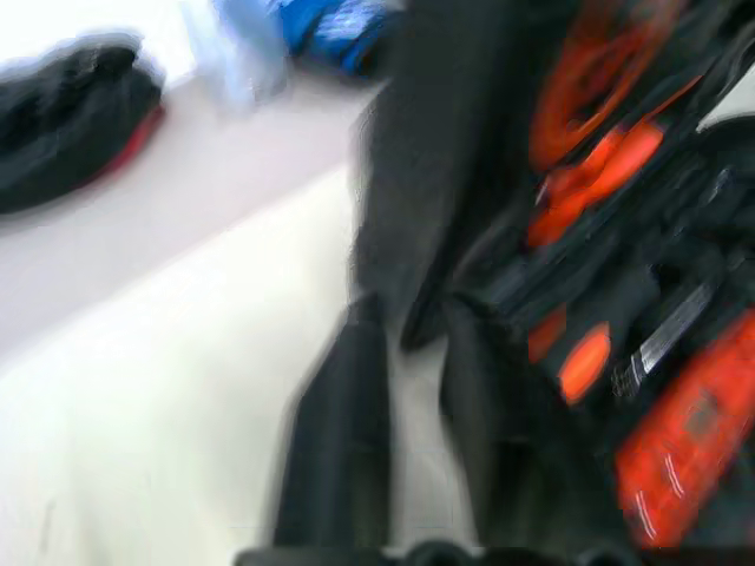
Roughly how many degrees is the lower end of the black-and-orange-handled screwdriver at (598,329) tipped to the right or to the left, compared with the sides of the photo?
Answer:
36 degrees left
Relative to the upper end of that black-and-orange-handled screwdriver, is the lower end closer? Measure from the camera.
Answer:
Yes
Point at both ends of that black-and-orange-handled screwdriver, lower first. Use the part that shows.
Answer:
(553,391) and (645,264)
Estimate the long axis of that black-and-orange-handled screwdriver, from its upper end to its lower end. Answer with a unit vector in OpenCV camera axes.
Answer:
[-0.67, 0.58, -0.47]
